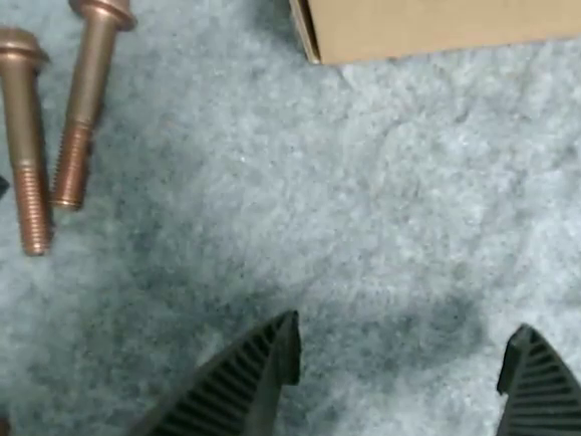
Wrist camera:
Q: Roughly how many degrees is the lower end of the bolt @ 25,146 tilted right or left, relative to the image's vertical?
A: 6° right
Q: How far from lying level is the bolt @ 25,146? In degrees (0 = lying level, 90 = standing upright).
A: 5°
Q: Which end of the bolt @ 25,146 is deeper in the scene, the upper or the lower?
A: upper
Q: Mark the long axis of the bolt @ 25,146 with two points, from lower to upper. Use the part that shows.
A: 37,255 and 15,28
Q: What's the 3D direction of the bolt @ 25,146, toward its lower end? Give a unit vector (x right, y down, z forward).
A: x=0.14, y=0.98, z=-0.13
